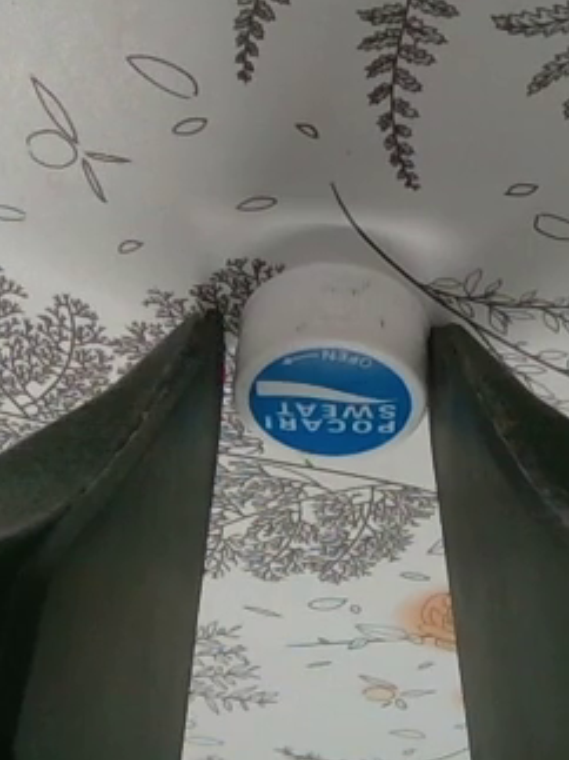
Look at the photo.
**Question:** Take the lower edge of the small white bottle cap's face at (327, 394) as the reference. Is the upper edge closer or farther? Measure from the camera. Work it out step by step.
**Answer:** Normal (right, down, forward): (-0.09, 0.70, -0.70)
Result: Closer

